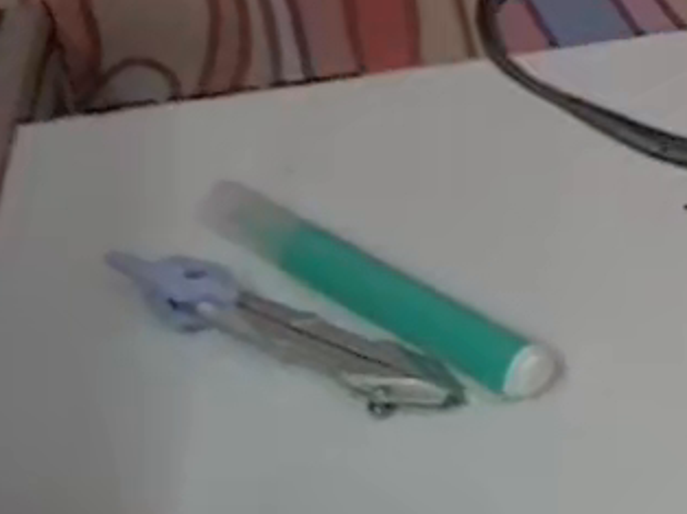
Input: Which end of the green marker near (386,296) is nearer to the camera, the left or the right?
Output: right
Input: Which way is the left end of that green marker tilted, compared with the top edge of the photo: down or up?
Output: up
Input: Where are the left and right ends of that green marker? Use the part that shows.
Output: (208,195) and (549,389)
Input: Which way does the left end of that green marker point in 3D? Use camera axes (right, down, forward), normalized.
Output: x=-0.60, y=-0.42, z=0.68
